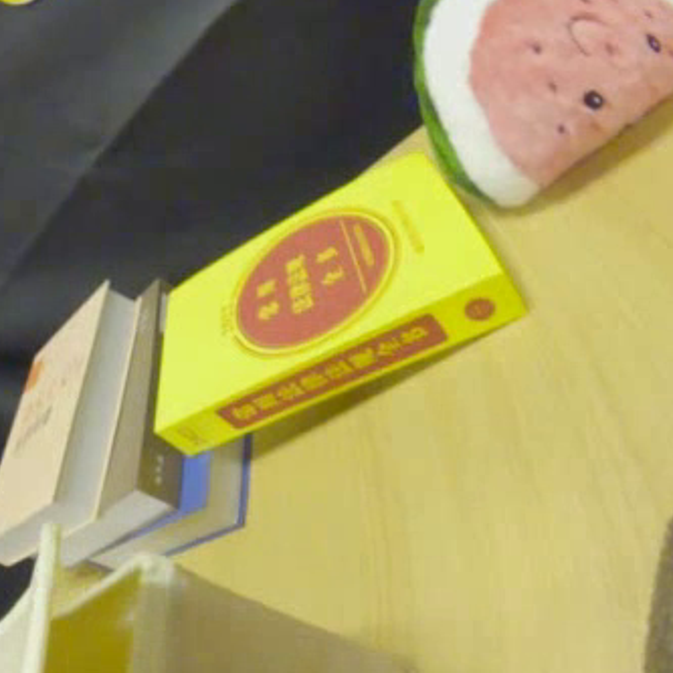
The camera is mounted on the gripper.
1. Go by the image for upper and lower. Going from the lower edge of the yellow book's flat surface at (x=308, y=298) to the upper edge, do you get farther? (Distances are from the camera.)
yep
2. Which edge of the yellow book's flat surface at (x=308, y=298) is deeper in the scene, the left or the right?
the left edge
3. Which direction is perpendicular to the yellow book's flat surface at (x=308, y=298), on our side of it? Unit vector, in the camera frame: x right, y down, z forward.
(-0.52, -0.59, -0.62)
